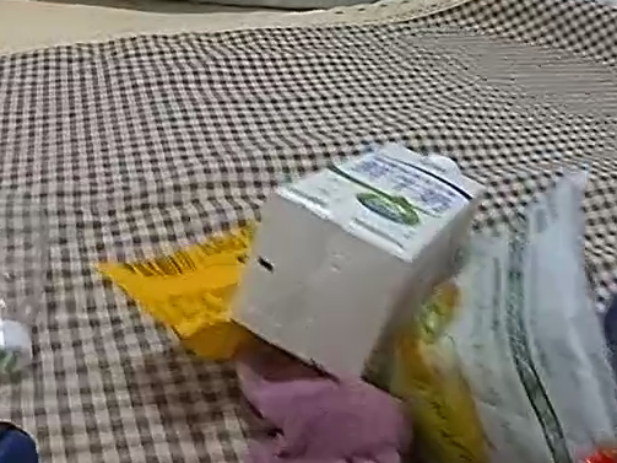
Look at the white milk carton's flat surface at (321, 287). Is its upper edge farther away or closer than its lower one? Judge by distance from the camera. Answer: Closer
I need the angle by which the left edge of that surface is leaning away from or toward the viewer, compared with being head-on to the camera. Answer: Away by 23°
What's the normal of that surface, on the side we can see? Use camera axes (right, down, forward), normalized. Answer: [-0.40, 0.16, -0.90]
